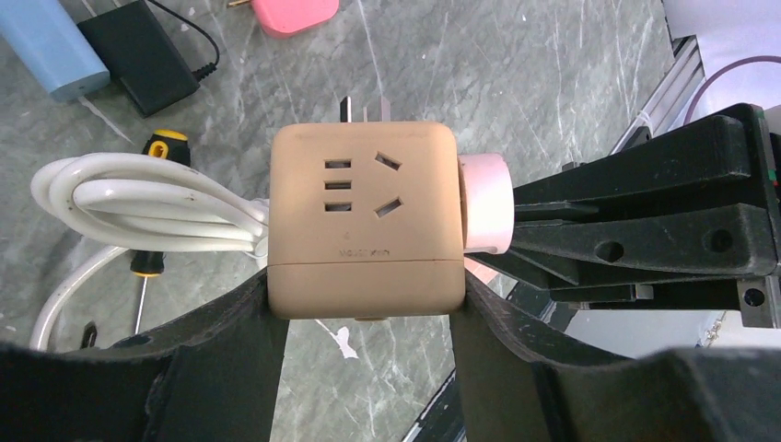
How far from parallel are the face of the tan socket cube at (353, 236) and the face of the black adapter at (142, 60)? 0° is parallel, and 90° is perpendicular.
36°.
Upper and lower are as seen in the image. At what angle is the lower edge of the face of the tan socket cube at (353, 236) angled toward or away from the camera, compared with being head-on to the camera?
7° toward the camera.
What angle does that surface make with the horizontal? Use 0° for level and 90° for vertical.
36°.
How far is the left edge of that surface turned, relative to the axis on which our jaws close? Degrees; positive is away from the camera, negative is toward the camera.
-1
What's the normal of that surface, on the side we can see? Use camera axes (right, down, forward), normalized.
(0.01, -0.17, -0.99)
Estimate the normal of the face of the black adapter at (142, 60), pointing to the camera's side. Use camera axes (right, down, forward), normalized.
(0.54, 0.12, -0.83)
